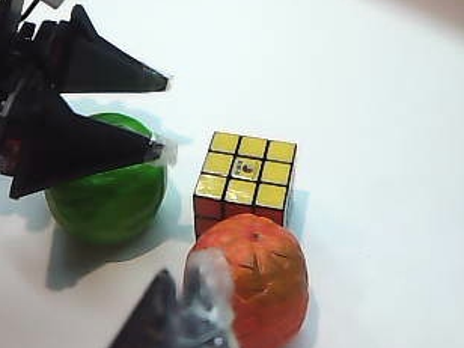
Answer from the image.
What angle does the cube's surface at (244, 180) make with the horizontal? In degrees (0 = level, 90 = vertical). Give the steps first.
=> Normal (right, down, forward): (-0.01, -0.66, -0.76)
Up: (-0.01, -0.65, -0.76)
Result: 0°
